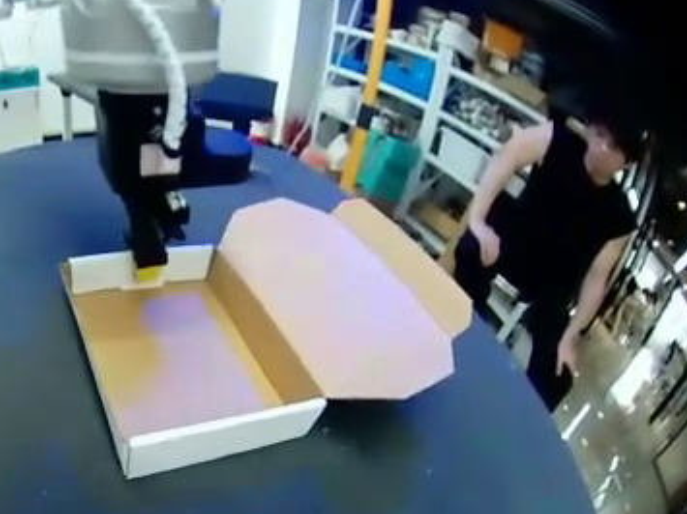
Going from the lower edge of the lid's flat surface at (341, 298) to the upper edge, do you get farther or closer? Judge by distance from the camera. Farther
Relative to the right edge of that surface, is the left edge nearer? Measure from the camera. Yes
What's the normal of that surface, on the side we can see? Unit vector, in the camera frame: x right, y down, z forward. (0.17, -0.78, -0.61)
